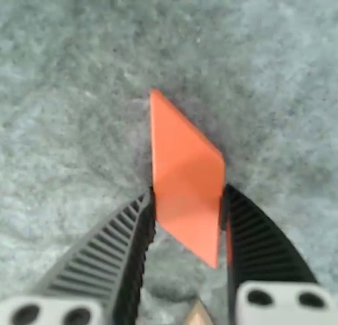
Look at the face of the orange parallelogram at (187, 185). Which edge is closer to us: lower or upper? The upper edge
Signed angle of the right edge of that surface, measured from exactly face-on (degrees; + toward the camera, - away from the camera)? 6
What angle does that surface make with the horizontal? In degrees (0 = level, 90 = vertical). 5°
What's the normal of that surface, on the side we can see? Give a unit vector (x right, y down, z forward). [-0.14, 0.41, -0.90]
